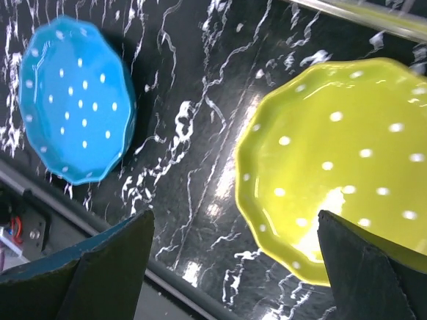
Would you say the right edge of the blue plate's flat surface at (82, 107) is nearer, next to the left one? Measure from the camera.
Yes
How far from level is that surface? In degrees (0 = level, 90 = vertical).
1°
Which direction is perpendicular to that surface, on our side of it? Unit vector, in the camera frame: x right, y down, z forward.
x=-0.47, y=0.14, z=-0.87
